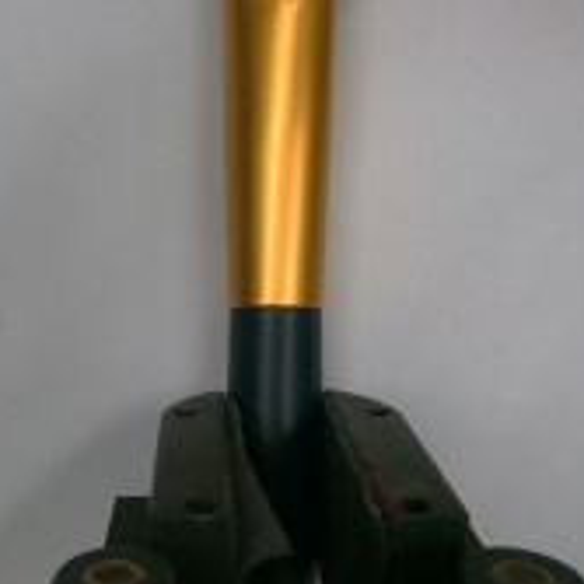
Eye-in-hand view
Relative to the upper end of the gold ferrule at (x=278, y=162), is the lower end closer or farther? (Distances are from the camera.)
Closer
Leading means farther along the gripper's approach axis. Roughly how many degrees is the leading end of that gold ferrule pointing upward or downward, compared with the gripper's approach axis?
74° upward
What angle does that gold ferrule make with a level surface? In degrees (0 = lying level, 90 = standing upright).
0°
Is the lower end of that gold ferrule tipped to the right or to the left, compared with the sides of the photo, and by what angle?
1° to the left
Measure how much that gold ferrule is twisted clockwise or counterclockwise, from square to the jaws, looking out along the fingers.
1° clockwise
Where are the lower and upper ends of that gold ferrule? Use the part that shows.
(x=274, y=306) and (x=282, y=0)
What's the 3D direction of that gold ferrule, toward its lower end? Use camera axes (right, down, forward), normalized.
[-0.02, 0.99, -0.14]
